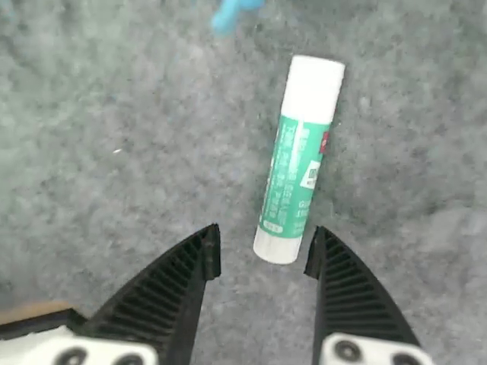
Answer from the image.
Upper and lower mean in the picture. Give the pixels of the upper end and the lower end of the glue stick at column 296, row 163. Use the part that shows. column 322, row 58 and column 273, row 263
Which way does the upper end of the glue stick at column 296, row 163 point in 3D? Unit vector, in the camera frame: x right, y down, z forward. [0.17, -0.93, -0.32]
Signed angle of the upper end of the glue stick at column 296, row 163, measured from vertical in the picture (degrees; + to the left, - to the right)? -13
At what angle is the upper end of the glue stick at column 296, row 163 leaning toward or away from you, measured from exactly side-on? toward by 15 degrees
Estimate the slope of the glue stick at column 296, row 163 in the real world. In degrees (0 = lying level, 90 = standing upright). 1 degree
